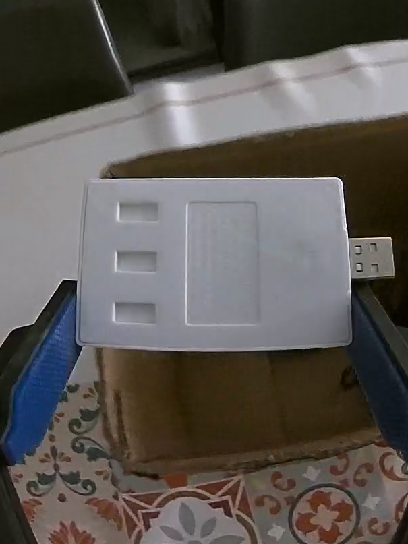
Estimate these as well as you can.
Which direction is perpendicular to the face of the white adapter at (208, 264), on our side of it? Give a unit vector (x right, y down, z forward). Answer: [-0.04, -0.12, -0.99]
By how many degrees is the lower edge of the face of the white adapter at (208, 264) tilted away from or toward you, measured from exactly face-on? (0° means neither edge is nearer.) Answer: Toward me by 8°
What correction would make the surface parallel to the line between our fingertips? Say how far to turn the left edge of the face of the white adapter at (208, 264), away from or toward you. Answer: Turn it toward me by 2°
